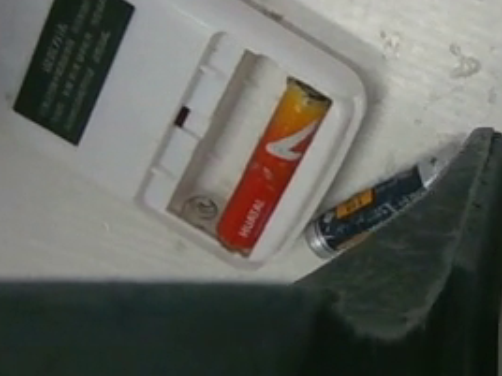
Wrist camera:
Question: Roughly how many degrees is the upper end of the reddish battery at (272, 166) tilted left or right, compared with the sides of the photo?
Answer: 28° right

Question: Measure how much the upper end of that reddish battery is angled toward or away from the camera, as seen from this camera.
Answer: 32° toward the camera

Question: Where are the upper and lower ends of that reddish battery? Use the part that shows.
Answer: (313, 88) and (228, 248)

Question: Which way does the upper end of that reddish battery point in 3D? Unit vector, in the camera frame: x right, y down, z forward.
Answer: x=0.37, y=-0.75, z=-0.55

